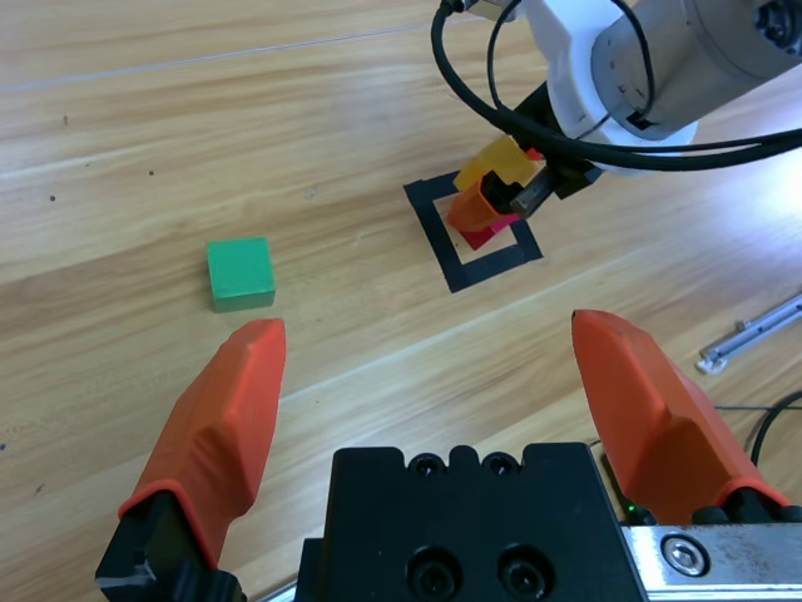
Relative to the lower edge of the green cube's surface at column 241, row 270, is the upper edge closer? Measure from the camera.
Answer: No.
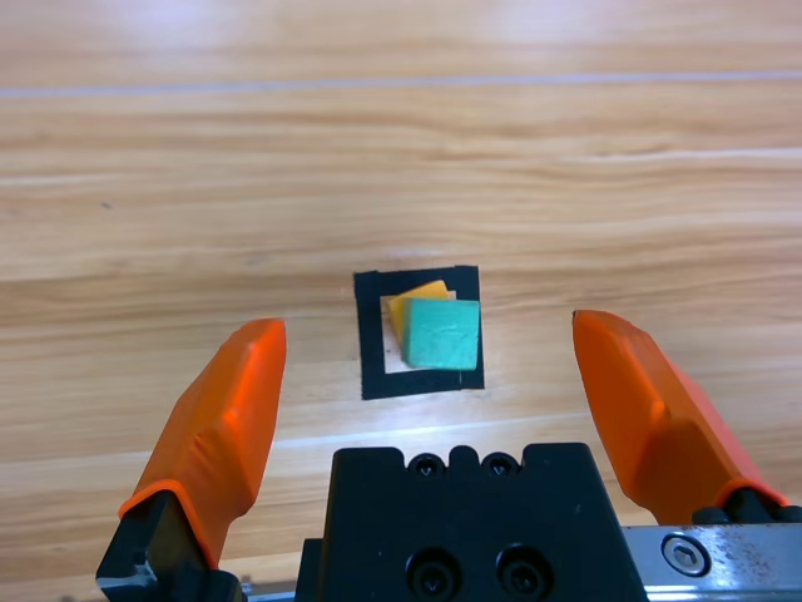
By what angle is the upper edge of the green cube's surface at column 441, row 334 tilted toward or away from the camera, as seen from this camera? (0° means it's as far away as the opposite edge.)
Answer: 6 deg toward the camera.
